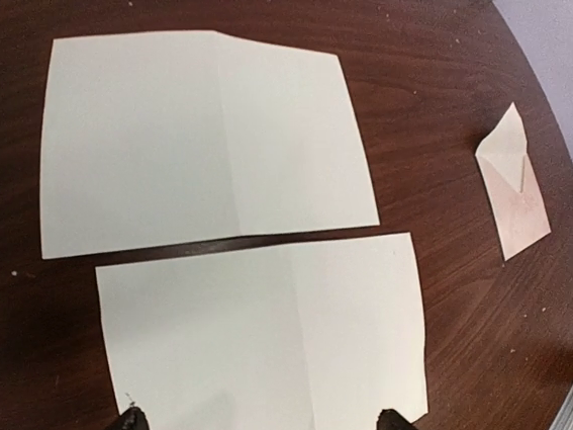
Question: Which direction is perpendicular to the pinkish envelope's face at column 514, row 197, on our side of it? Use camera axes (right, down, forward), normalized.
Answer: x=0.43, y=-0.24, z=-0.87

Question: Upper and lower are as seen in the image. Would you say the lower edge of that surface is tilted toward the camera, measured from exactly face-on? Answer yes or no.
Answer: yes

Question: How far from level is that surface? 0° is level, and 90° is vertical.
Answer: 0°

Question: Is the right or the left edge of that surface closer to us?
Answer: left

